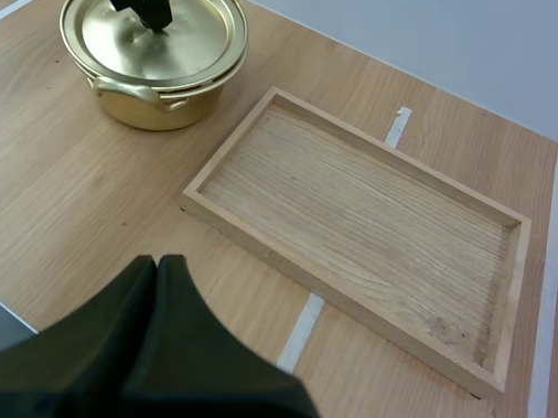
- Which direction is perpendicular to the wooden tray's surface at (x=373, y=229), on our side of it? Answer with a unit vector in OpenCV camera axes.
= (0.23, -0.49, -0.84)
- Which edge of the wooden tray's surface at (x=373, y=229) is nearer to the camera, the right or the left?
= The left edge.
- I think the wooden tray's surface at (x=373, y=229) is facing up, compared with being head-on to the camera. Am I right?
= Yes.
